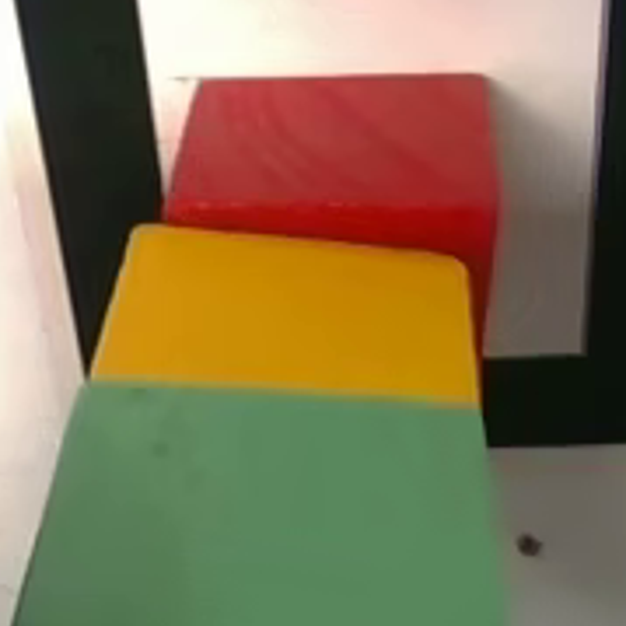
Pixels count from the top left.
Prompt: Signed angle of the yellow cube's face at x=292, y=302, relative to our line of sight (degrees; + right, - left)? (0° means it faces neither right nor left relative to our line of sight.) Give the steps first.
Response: Normal (right, down, forward): [0.06, -0.88, -0.47]
Result: 7

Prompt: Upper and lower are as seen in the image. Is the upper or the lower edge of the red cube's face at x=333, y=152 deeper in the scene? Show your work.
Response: Normal (right, down, forward): [0.03, -0.83, -0.55]
Result: The upper edge

